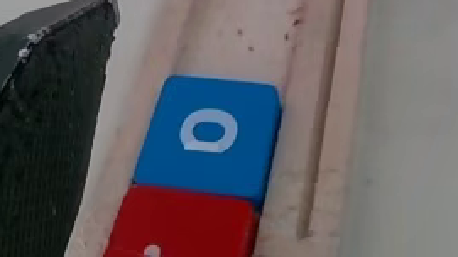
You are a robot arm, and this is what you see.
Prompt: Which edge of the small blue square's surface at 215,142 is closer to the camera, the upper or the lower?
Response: Lower

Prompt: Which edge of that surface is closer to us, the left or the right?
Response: Right

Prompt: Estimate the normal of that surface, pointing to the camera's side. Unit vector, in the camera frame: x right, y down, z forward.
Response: [-0.12, -0.52, -0.84]

